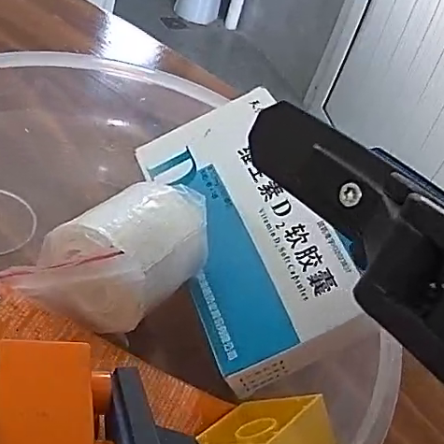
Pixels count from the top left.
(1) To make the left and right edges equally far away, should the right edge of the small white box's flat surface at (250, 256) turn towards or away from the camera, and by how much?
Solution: Turn it away from the camera by 13 deg.
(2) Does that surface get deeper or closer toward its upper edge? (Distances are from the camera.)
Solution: Deeper.
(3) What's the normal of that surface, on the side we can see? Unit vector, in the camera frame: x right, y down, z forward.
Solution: x=-0.24, y=-0.52, z=-0.82
